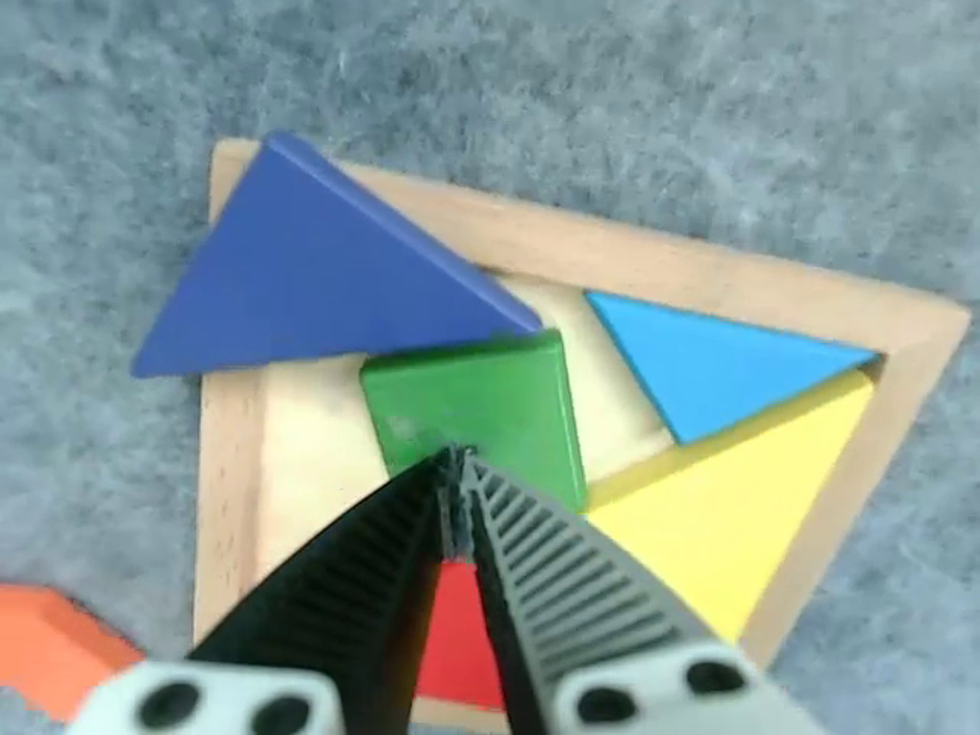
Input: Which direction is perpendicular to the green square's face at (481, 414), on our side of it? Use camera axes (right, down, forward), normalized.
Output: x=-0.03, y=0.44, z=-0.90
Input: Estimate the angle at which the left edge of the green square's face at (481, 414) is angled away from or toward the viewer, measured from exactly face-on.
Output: Away by 3°
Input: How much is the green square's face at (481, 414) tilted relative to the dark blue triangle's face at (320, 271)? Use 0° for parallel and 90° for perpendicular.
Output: 3°
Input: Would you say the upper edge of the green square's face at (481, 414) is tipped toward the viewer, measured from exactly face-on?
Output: Yes
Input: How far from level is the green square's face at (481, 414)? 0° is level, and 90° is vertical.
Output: 1°
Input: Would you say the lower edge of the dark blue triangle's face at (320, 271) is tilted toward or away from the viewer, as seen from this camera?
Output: Away
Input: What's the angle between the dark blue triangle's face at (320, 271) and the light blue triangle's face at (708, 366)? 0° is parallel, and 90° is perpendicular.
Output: 3°
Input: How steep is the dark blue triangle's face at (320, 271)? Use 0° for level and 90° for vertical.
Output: 2°
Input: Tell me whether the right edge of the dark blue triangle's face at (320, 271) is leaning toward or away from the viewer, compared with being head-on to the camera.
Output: Toward
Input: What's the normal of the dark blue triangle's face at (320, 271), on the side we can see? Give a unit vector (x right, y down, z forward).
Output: x=-0.08, y=0.45, z=-0.89
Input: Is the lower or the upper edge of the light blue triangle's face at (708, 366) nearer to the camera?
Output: Upper
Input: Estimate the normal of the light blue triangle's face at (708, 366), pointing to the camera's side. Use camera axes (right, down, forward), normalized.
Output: x=-0.04, y=0.43, z=-0.90
